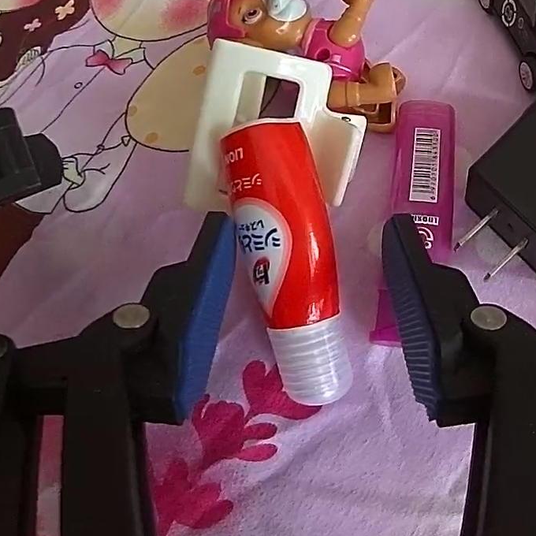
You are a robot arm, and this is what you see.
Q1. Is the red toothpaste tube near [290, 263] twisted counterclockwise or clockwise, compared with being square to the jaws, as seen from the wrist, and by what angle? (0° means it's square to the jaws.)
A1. 12° CCW

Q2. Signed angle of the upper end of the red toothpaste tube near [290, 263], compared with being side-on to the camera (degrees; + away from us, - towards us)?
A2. -9

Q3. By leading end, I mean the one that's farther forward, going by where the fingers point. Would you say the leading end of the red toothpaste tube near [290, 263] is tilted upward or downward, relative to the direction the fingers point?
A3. up

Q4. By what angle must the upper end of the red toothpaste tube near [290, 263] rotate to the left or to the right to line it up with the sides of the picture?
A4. turn it 11° right

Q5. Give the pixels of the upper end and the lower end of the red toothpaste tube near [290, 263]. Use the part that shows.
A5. [263, 120] and [319, 405]

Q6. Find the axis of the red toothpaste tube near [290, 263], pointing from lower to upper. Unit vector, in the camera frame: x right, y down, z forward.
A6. (-0.18, -0.97, -0.14)

